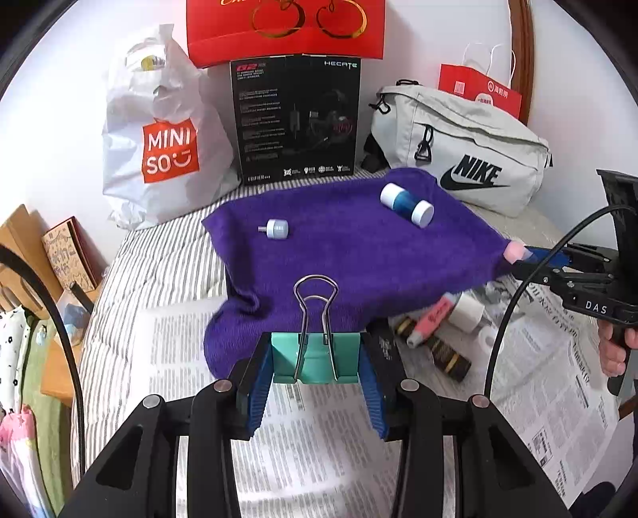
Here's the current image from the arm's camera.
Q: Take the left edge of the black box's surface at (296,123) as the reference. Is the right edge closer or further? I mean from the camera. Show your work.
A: Normal (right, down, forward): [0.24, 0.66, -0.71]
Result: further
